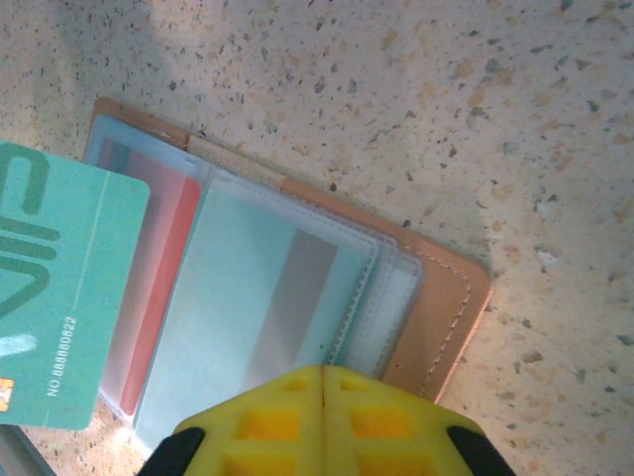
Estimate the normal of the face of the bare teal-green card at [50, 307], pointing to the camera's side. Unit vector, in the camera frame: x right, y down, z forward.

[0.26, 0.21, -0.94]

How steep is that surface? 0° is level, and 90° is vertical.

49°

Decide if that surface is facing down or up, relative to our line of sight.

down

